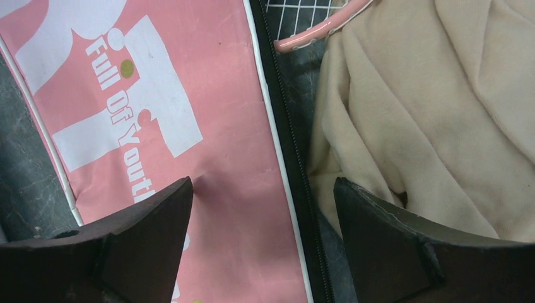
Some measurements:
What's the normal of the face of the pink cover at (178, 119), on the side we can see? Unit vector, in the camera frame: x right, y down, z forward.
x=-0.32, y=0.08, z=-0.94
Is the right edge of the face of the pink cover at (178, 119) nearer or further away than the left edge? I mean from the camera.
Nearer
